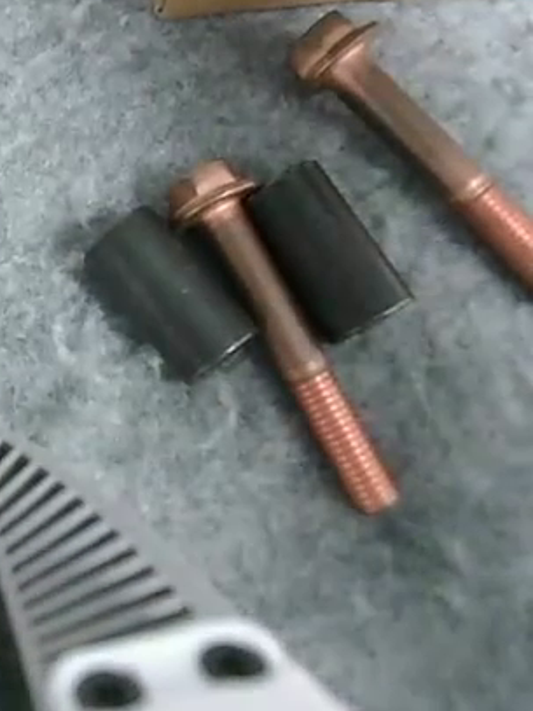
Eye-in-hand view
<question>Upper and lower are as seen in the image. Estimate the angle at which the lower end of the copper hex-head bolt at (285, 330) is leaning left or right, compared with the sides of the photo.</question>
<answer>29 deg right.</answer>
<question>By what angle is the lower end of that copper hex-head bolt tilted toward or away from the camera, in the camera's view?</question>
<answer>2 deg away.</answer>
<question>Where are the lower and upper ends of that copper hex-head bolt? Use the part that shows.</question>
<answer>(383, 510) and (196, 167)</answer>
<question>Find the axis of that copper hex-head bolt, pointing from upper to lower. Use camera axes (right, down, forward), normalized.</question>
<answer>x=0.44, y=0.90, z=0.04</answer>
